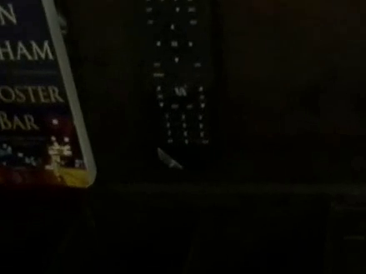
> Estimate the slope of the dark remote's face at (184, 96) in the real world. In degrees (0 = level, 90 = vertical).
6 degrees.
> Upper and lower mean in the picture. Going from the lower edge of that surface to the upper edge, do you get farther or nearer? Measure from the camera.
Nearer.
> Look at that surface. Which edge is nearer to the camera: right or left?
The right edge.
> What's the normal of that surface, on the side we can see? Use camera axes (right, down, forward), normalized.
[-0.21, 0.51, -0.84]
